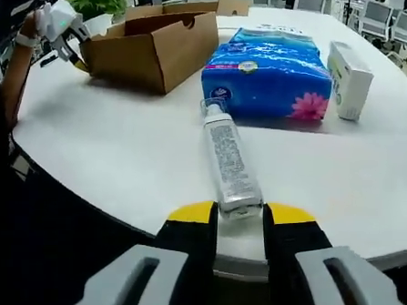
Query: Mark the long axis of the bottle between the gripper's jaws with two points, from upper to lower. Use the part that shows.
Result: (x=212, y=98) and (x=244, y=218)
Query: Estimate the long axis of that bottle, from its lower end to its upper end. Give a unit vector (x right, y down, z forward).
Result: [-0.10, -0.72, 0.68]
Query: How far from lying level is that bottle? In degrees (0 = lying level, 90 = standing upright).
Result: 2 degrees.
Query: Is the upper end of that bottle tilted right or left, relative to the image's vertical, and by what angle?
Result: Left by 15 degrees.
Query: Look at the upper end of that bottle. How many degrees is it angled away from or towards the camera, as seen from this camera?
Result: Away by 45 degrees.
